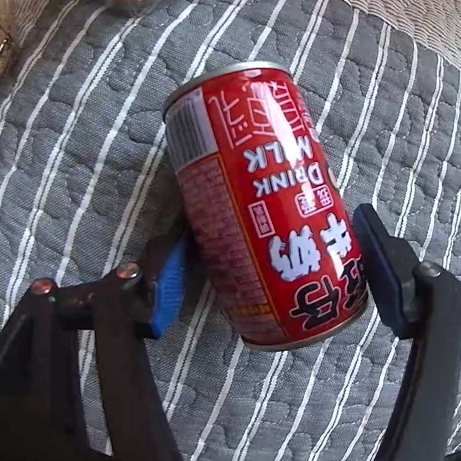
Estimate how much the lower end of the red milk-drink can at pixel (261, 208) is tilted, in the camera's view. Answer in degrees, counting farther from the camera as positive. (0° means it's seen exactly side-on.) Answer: 1
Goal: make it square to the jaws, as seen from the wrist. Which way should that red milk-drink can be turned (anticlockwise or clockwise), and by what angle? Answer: turn it clockwise by 22°
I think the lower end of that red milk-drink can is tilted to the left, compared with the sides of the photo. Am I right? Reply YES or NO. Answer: NO
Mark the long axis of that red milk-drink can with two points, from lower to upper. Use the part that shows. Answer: (312, 342) and (216, 69)
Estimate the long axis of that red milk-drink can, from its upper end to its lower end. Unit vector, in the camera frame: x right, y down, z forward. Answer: (0.32, 0.95, 0.04)
